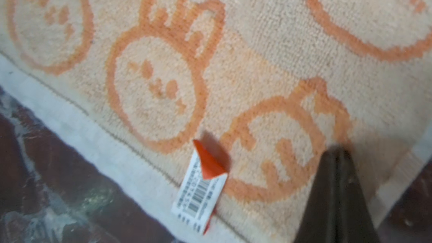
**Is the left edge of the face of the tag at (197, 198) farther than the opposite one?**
yes

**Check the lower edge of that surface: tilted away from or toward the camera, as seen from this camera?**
away

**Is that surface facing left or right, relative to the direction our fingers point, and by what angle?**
13 deg left

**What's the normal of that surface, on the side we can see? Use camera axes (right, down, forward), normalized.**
(-0.56, 0.42, -0.72)

